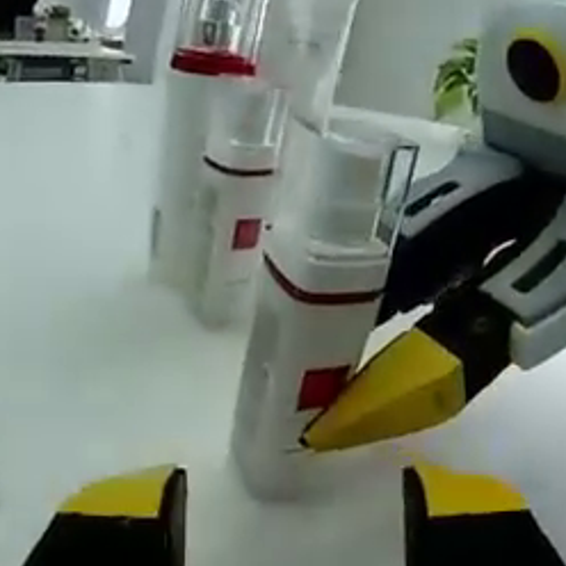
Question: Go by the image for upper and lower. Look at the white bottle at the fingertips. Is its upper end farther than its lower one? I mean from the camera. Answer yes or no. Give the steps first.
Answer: Ends: upper <368, 130>; lower <249, 494>
Axis, lower to upper (right, down, forward): x=0.25, y=-0.87, z=-0.43
Result: no

